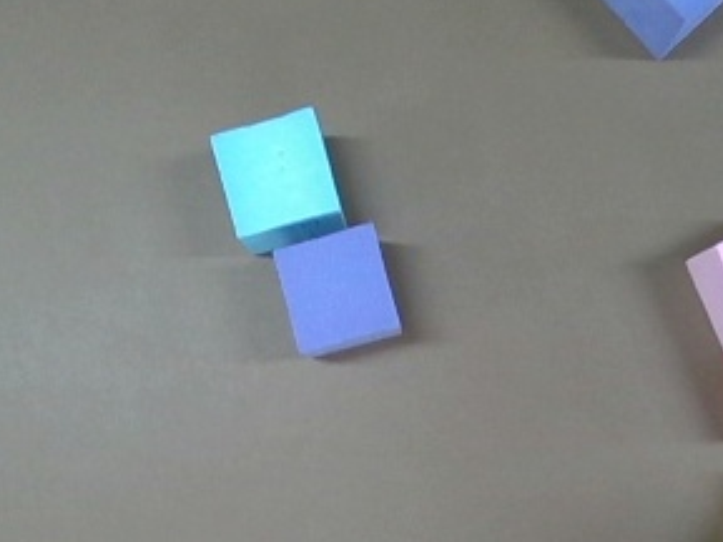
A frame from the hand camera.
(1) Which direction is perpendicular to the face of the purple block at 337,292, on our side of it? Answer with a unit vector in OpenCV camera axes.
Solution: x=-0.07, y=-0.15, z=-0.99
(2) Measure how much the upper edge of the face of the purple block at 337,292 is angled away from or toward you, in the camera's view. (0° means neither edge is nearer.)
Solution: Away from me by 7°.
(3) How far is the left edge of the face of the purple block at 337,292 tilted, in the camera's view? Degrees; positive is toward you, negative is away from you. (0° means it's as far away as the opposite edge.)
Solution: -5
